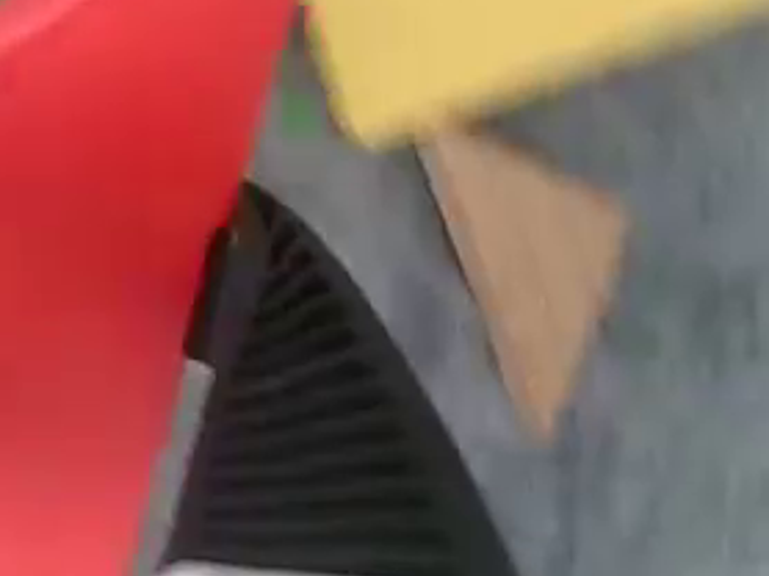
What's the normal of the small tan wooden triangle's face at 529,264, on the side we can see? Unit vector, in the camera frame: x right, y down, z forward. [0.36, 0.38, -0.85]
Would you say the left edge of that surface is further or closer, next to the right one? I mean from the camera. Closer
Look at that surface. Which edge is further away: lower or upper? The lower edge
